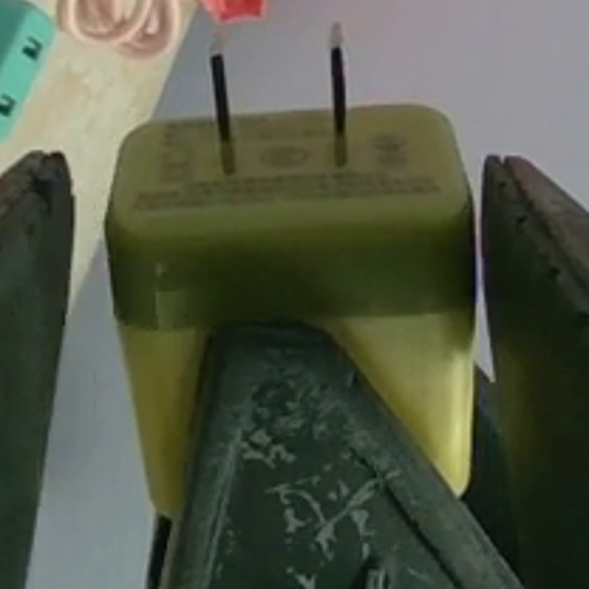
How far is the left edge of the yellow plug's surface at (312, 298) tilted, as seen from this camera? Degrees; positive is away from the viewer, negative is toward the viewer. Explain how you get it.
Normal (right, down, forward): (0.07, 0.61, -0.79)
Result: -6
